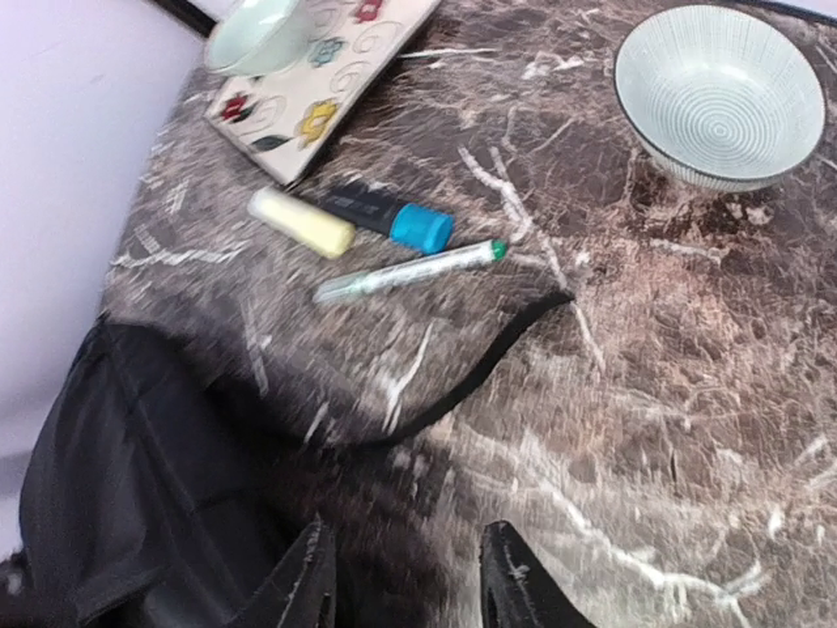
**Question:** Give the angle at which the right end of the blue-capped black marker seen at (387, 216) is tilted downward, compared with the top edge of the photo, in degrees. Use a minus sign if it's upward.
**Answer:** 22

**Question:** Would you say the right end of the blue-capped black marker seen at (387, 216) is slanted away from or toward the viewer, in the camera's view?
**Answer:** toward

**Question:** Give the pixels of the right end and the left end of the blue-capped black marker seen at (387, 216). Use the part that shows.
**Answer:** (448, 241) and (325, 191)

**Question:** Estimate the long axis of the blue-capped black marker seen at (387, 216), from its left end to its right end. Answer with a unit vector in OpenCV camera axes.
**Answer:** [0.74, 0.42, -0.53]

